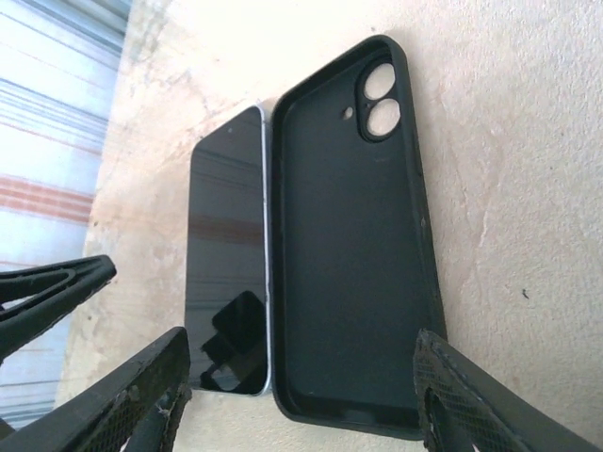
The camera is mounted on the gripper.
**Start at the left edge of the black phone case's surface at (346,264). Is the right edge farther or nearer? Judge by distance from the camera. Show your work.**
Normal (right, down, forward): x=-0.66, y=-0.19, z=-0.72
Result: Nearer

